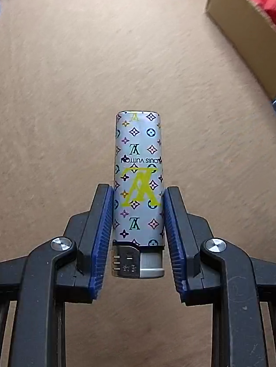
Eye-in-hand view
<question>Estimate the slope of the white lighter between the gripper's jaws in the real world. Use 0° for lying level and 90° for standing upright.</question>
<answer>5°</answer>
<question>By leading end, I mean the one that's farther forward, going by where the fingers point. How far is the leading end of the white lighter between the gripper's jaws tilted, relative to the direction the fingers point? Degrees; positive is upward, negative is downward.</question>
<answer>47</answer>
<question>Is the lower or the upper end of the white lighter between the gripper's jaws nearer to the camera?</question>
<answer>lower</answer>
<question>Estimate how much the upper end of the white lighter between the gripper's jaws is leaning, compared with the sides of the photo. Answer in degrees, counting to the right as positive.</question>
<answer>0</answer>
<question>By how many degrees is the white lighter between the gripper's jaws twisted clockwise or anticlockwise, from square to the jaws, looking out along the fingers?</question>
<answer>0°</answer>
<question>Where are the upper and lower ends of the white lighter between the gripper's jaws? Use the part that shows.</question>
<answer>(137, 110) and (137, 278)</answer>
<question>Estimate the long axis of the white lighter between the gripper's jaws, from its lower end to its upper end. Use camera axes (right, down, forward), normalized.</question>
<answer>(0.00, -0.97, 0.24)</answer>
